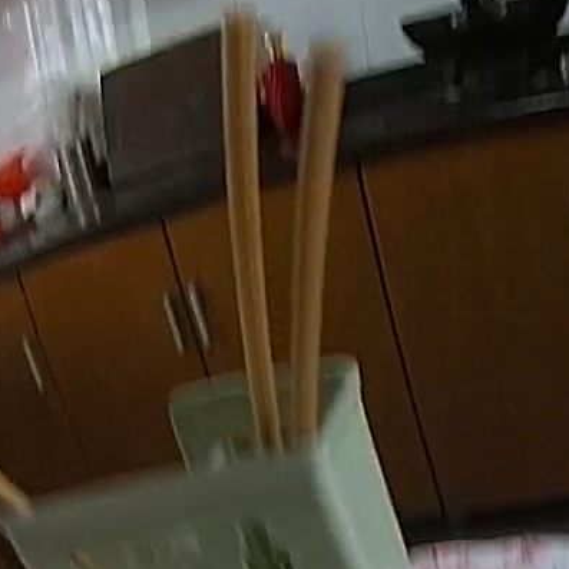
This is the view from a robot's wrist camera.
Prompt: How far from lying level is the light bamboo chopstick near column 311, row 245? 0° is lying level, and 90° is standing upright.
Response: 60°.

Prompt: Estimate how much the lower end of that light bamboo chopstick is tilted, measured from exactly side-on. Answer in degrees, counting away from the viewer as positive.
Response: 38

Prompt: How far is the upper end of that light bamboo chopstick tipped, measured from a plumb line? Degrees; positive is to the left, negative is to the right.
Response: -15

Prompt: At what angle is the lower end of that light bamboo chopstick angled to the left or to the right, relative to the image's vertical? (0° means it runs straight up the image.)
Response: 3° left.

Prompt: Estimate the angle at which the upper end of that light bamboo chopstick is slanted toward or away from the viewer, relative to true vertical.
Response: 27° toward.

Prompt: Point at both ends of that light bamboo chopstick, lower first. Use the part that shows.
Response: column 306, row 447 and column 330, row 45

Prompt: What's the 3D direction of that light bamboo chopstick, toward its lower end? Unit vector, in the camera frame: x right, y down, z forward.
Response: [0.01, 0.78, 0.62]

